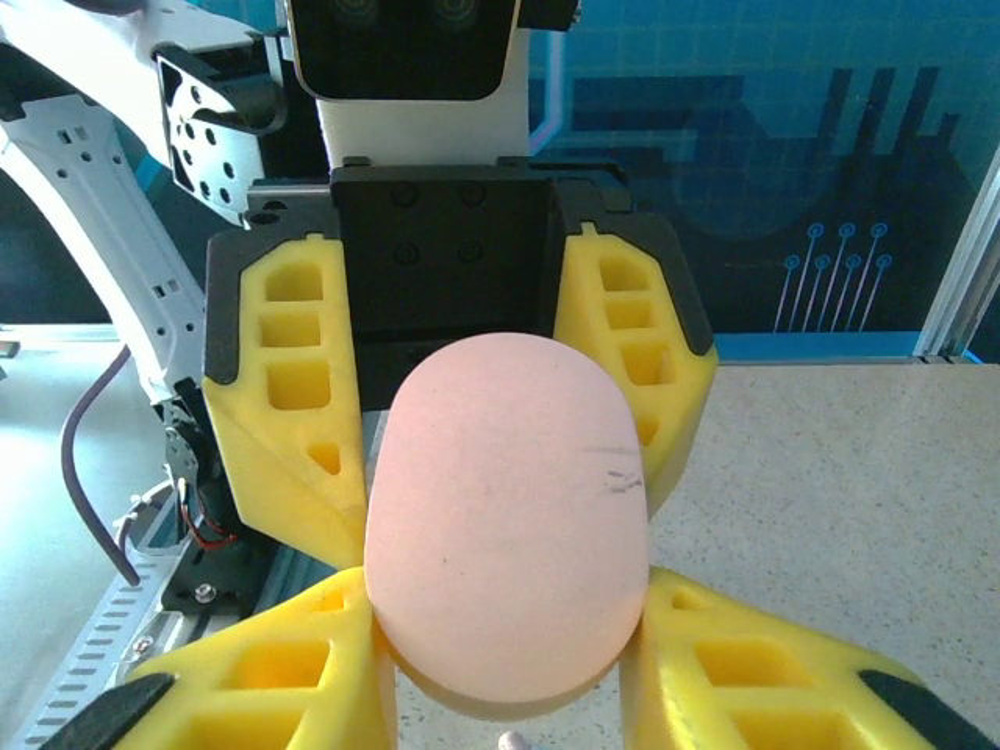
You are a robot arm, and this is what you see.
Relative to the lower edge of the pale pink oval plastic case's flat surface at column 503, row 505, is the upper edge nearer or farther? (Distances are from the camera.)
Farther.
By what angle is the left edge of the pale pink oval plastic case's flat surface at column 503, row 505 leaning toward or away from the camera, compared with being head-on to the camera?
Toward by 3 degrees.
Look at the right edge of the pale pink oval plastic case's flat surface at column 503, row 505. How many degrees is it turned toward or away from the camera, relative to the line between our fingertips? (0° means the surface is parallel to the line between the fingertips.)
Away by 4 degrees.
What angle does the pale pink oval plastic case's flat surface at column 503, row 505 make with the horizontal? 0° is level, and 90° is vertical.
25 degrees.
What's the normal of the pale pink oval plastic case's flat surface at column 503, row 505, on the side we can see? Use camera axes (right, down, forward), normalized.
[0.05, -0.51, -0.86]
